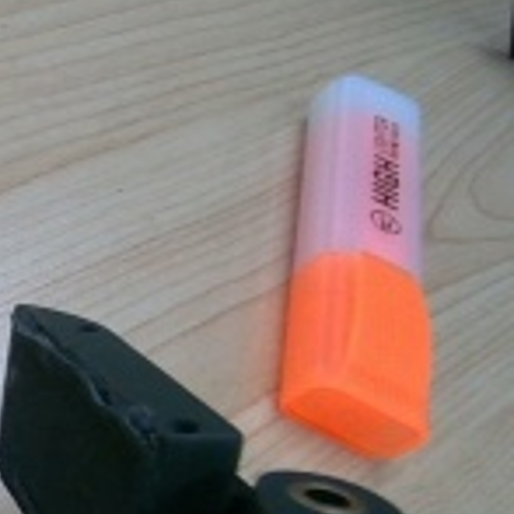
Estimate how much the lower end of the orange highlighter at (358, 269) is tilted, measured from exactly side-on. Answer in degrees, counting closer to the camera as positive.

53

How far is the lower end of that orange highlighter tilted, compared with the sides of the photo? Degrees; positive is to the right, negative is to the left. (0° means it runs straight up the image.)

-2

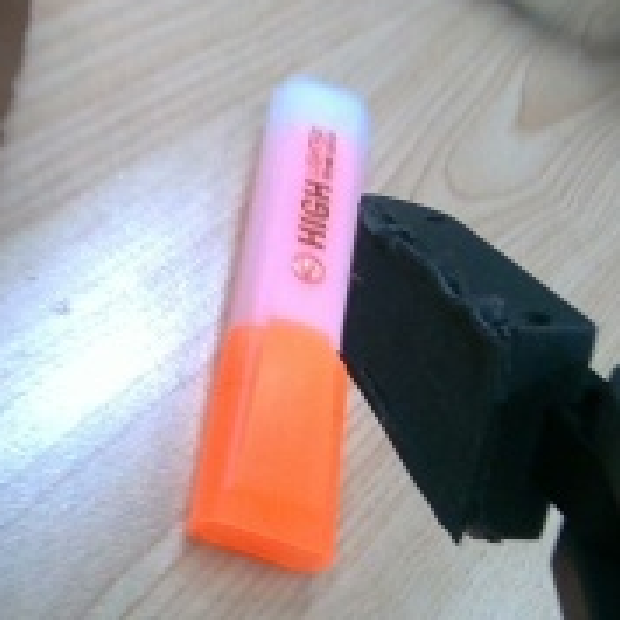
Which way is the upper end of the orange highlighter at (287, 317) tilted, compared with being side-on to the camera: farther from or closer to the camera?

Farther.

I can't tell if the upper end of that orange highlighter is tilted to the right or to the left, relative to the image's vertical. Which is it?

Right.

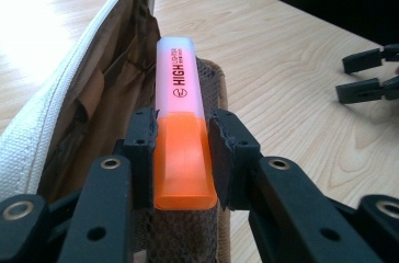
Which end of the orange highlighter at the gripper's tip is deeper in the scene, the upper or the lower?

Upper.

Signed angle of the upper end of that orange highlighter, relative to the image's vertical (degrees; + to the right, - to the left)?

-3

